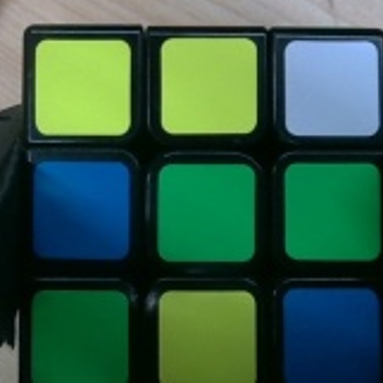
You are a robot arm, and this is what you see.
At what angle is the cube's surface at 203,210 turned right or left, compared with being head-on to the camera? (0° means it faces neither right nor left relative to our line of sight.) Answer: 6° right
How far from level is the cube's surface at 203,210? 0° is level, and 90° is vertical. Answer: 1°
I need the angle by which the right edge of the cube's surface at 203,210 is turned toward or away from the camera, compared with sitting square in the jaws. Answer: 1° toward the camera
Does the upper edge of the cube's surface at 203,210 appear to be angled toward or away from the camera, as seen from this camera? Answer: Toward the camera
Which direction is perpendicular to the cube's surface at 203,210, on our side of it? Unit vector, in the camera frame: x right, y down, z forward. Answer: [0.08, 0.13, -0.99]
